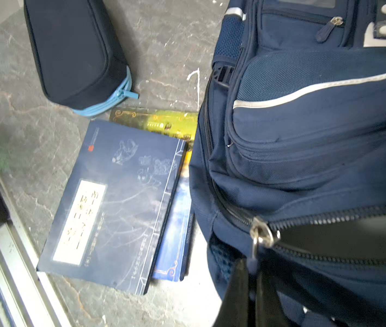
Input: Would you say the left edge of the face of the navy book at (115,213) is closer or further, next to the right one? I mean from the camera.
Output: Further
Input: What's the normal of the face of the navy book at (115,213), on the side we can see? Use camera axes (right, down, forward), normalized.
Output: [-0.26, -0.17, -0.95]
